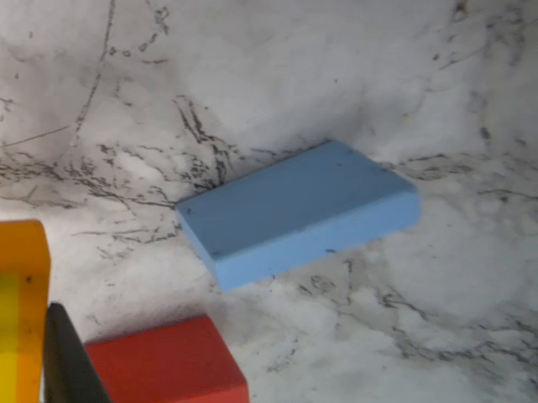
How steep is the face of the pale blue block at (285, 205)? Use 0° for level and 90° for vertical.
88°.
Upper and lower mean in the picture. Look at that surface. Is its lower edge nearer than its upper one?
Yes.
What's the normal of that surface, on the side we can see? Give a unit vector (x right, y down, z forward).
(-0.08, -0.69, -0.72)
